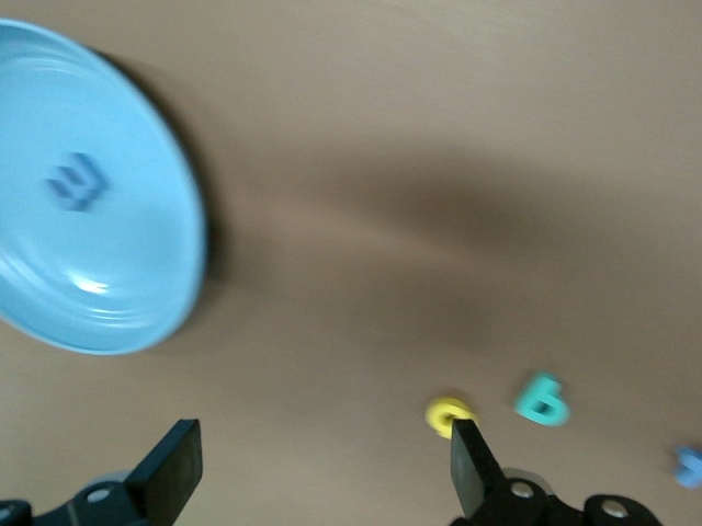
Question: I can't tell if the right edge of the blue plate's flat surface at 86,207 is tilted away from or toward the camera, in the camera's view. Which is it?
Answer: toward

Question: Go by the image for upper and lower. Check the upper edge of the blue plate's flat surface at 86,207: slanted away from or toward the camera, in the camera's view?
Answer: toward

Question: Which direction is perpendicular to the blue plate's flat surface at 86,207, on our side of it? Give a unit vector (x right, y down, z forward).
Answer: (-0.22, 0.36, -0.91)

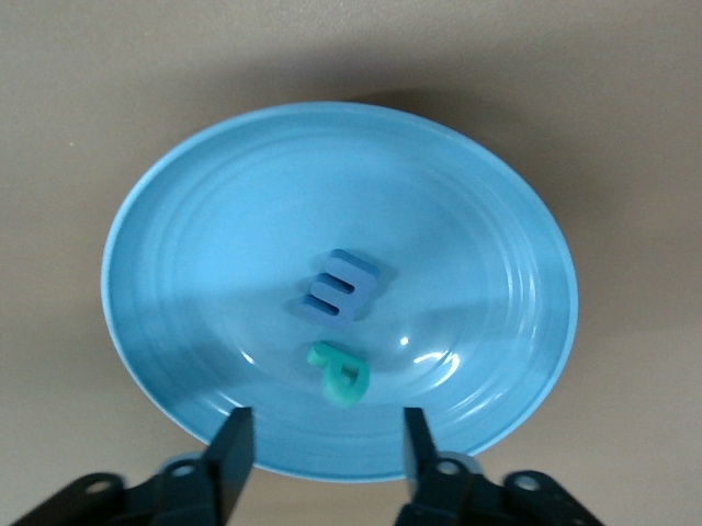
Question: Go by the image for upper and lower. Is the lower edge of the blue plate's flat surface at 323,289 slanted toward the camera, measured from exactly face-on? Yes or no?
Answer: no

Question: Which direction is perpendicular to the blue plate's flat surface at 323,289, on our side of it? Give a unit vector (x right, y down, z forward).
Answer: (-0.04, 0.50, -0.87)

